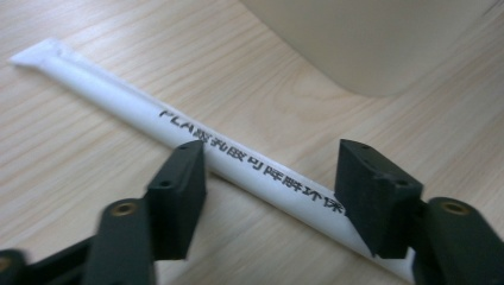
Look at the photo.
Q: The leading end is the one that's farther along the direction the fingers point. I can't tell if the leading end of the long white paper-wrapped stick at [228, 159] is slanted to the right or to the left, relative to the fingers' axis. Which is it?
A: Left
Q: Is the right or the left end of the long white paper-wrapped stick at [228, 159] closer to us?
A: Right
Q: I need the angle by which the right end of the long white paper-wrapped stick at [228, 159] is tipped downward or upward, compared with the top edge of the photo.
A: 30 degrees down
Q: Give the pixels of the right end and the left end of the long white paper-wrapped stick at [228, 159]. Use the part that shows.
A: [416, 269] and [24, 40]
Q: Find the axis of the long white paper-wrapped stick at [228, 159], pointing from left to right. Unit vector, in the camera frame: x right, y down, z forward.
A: (0.86, 0.48, -0.19)
